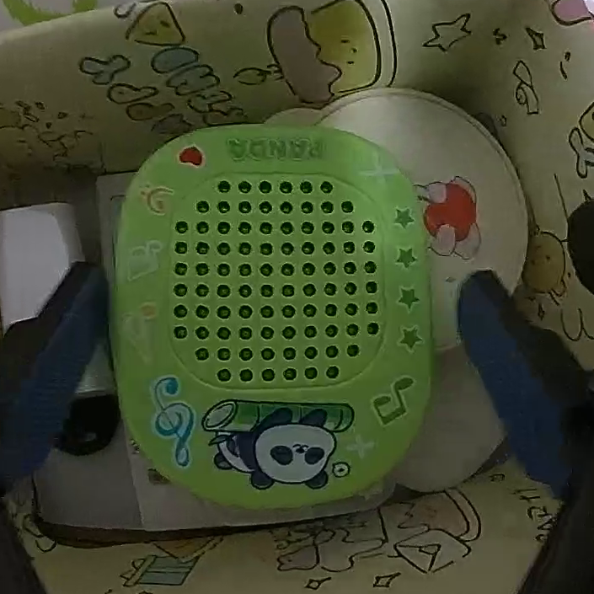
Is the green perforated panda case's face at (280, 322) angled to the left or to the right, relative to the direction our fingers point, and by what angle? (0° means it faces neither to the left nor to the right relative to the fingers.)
3° right
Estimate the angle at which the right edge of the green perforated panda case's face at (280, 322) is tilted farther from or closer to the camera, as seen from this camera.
4° farther
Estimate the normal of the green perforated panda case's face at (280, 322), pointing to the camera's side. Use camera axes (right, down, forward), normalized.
[0.10, -0.04, -0.99]
